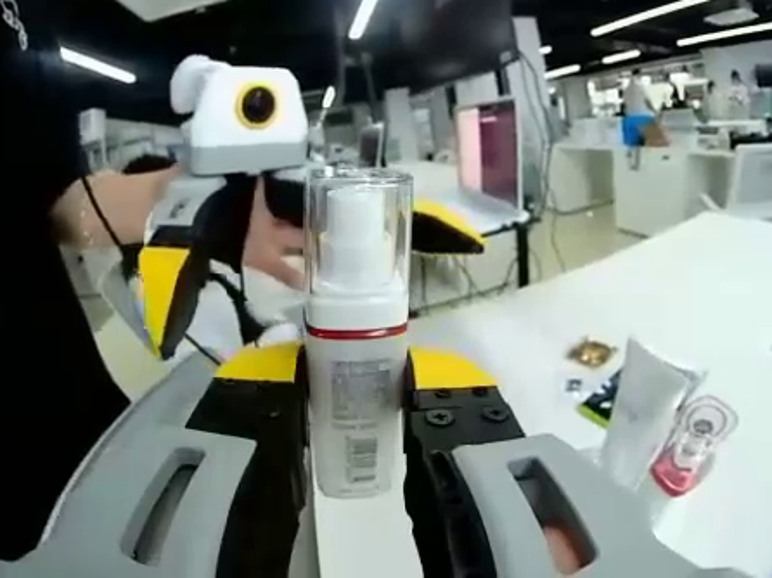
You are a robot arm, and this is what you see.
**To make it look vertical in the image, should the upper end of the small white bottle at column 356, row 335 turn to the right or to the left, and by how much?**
Turn it right by 1°

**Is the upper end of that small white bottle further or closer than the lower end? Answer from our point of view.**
Closer

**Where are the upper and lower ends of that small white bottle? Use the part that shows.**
column 355, row 168 and column 359, row 497

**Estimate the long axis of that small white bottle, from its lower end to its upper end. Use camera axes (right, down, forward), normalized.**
(0.00, -0.96, -0.27)

